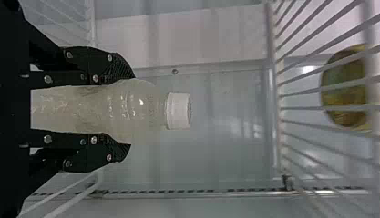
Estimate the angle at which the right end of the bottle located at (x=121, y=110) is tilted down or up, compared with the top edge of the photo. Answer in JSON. {"direction": "down", "degrees": 1}
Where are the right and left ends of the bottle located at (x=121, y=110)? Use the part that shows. (x=190, y=111) and (x=31, y=109)
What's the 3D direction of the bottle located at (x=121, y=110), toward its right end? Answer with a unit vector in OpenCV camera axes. x=1.00, y=0.02, z=0.09
